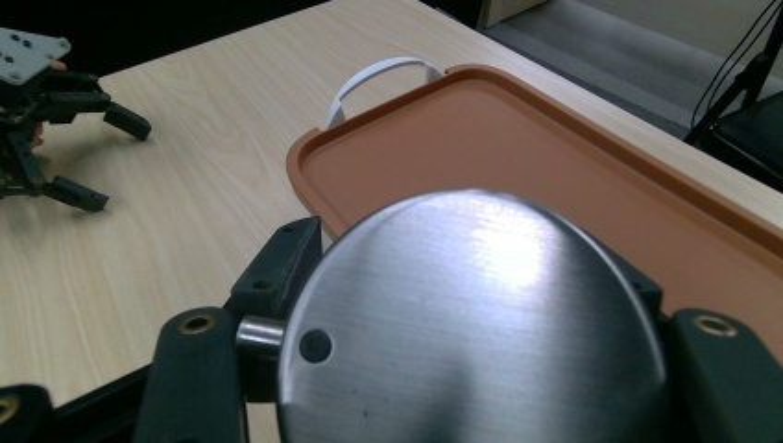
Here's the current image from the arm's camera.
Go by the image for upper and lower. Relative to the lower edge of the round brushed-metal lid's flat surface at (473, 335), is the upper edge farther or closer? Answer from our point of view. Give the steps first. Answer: Normal (right, down, forward): x=-0.02, y=-0.43, z=-0.90
Result: farther
